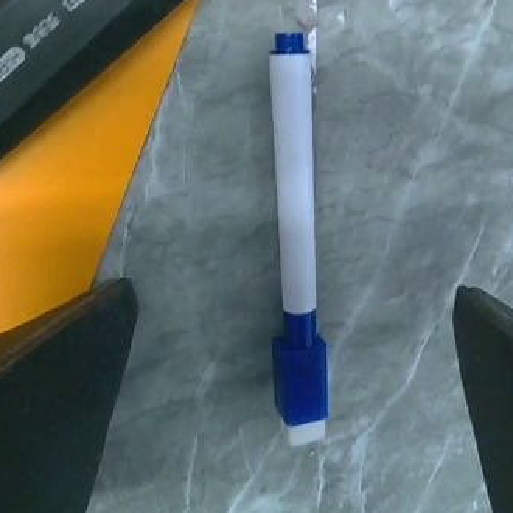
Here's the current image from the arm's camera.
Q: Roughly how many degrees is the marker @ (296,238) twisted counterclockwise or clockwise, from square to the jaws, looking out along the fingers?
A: 2° counterclockwise
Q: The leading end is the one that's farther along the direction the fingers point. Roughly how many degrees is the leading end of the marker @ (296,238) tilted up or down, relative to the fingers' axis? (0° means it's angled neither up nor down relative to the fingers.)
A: 55° up
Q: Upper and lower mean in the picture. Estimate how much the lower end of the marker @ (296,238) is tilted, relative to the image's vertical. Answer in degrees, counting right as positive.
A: 2
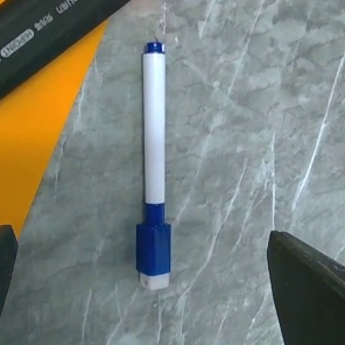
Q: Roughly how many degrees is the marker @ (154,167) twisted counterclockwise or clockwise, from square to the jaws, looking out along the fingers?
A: 0°
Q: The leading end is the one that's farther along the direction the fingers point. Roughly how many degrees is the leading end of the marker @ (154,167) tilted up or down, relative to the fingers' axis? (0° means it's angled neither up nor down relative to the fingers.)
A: 46° up
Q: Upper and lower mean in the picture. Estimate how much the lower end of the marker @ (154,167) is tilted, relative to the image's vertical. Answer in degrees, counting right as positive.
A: 0
